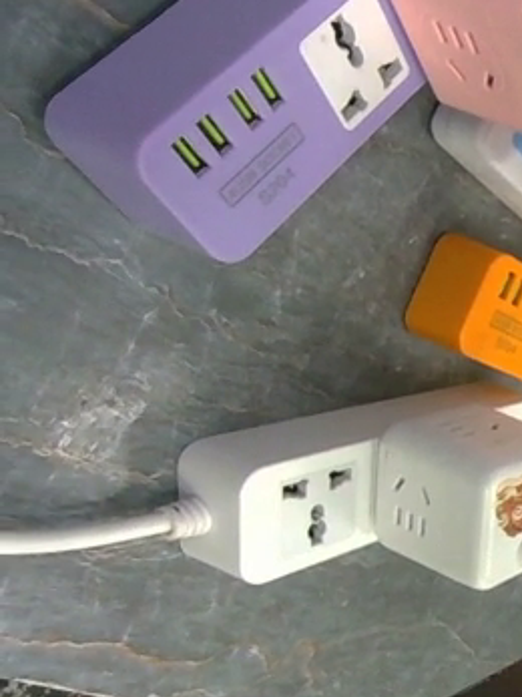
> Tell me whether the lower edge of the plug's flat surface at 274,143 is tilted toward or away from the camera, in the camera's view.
Away from the camera
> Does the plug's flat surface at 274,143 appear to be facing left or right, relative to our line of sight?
Right
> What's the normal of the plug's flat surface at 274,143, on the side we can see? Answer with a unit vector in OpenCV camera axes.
[0.64, 0.34, -0.69]
